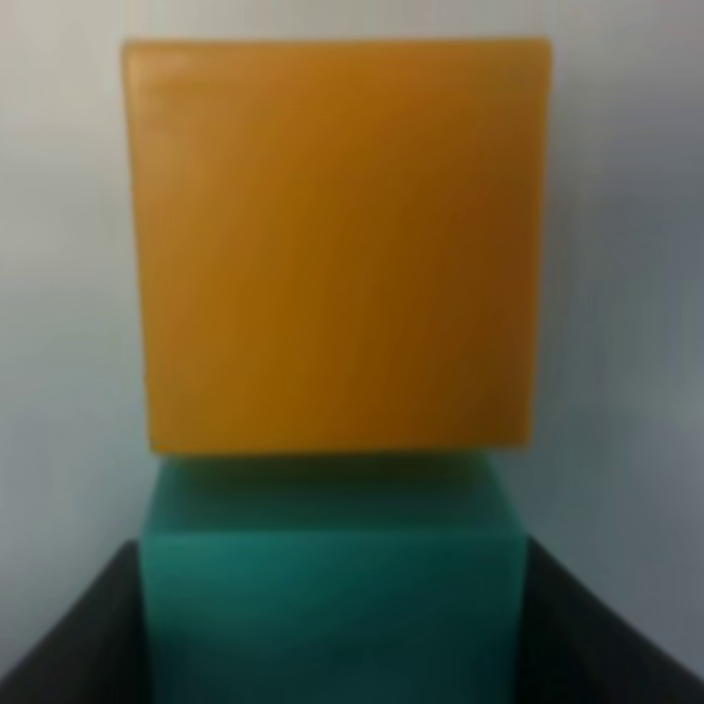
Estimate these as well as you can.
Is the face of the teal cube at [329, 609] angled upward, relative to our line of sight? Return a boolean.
False
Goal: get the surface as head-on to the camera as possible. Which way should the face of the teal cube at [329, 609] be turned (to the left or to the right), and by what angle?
Turn it 5° left
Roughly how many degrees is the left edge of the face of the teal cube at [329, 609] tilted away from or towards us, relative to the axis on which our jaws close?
0°
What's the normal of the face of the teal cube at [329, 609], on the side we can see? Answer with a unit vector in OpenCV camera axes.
(0.10, 0.24, -0.97)
